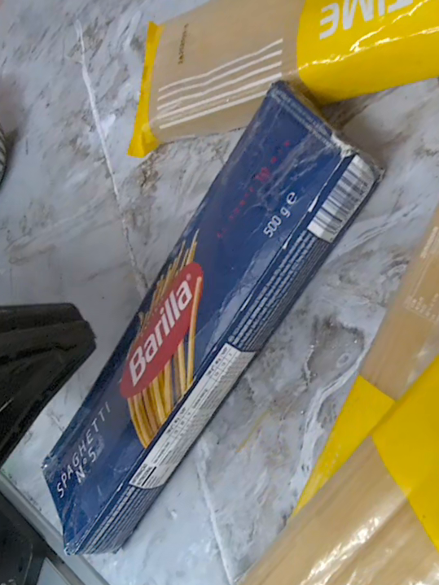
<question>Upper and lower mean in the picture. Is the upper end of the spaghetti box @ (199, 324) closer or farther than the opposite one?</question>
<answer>closer</answer>
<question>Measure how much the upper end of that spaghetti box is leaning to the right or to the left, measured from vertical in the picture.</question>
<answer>to the right by 34°</answer>
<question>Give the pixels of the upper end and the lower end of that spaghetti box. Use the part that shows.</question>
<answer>(335, 125) and (52, 542)</answer>
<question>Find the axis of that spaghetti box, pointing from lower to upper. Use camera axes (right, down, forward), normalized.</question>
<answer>[0.55, -0.77, -0.31]</answer>
